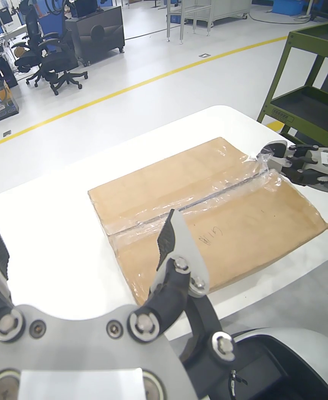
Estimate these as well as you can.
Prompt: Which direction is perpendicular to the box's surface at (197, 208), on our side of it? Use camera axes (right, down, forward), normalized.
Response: x=0.11, y=-0.58, z=-0.80

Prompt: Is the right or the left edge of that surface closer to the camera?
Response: The left edge.

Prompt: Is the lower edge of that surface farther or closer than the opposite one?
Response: Closer.

